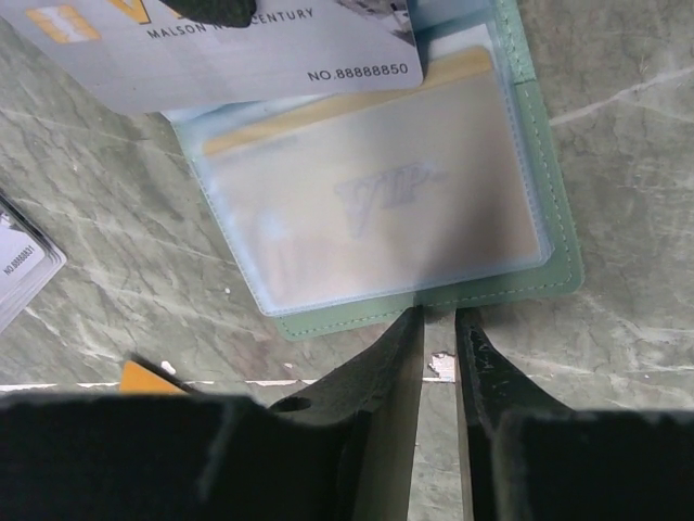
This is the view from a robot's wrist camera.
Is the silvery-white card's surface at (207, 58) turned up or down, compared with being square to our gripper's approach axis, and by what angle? Down by 14°.
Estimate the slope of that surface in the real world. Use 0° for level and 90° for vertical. 37°.
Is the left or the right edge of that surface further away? The left edge.
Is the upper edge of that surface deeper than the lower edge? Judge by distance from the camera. No.
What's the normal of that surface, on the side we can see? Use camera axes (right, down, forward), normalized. x=-0.10, y=0.90, z=-0.42
